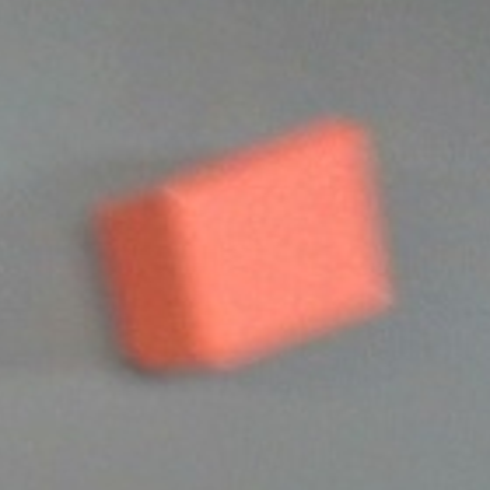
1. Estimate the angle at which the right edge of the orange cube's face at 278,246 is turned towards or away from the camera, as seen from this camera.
Away by 29°.
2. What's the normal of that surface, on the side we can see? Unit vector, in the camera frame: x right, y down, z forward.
[0.47, -0.04, -0.88]
